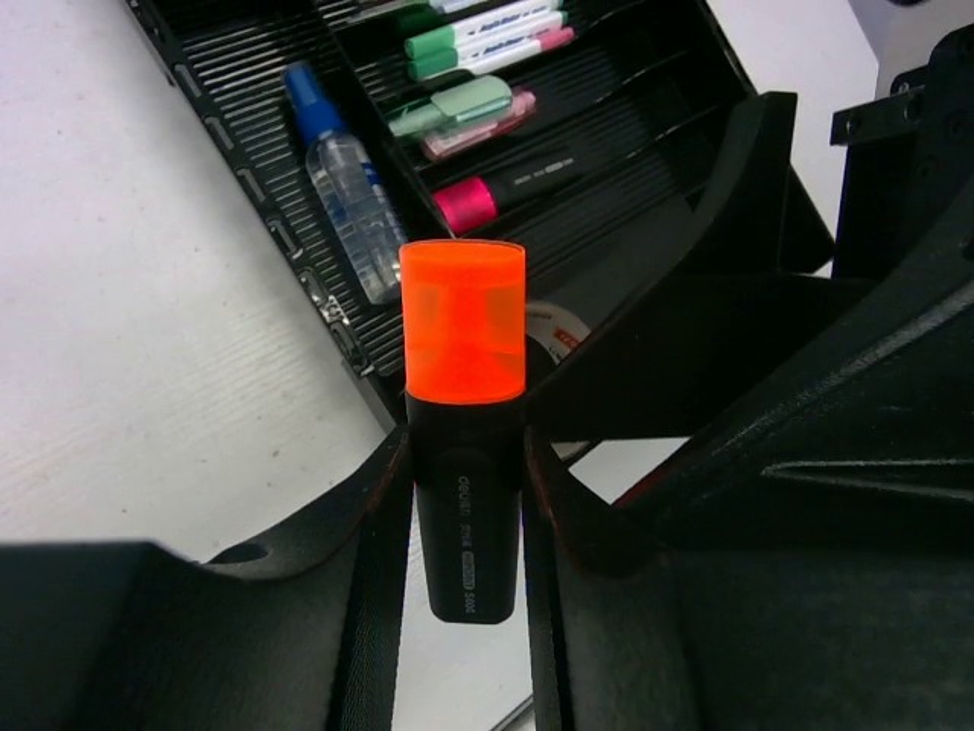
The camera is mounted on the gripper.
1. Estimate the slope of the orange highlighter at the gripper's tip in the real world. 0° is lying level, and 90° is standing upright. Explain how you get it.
Ends: upper 463,239; lower 470,624
Axis, lower to upper (right, down, forward): (0.00, -0.92, -0.38)
Up: (0.34, -0.15, -0.93)
Result: 29°
